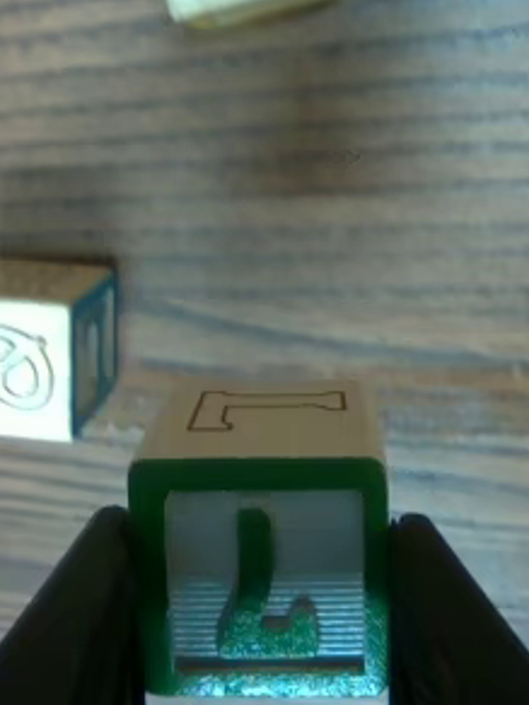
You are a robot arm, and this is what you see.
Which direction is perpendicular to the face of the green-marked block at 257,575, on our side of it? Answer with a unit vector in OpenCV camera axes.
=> (-0.06, 0.03, -1.00)
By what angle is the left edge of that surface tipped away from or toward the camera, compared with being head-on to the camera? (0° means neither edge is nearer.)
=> away by 4°
